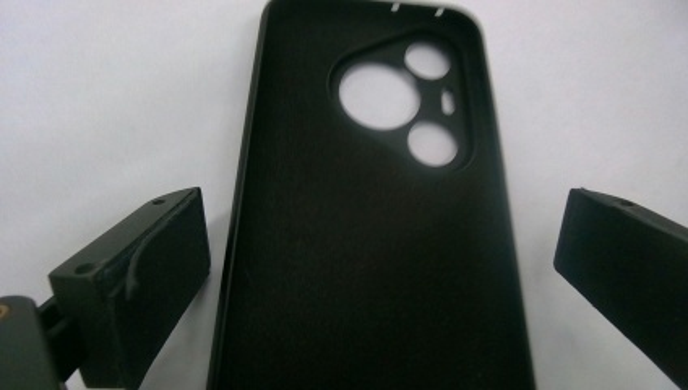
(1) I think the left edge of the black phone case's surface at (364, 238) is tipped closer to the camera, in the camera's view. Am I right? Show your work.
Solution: Normal (right, down, forward): (0.12, -0.37, -0.92)
Result: Yes.
